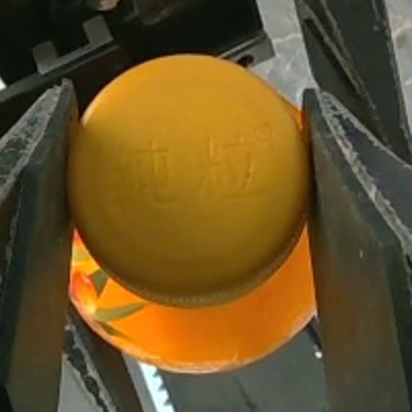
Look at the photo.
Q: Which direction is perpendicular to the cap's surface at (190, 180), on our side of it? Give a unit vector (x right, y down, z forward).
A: [0.00, -0.11, -0.99]
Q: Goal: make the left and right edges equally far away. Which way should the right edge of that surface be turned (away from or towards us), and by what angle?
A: turn it away from us by 1°
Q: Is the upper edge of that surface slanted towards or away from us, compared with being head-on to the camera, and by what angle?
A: away by 8°
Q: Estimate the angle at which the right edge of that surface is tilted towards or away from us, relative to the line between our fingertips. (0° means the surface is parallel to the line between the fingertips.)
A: 0°
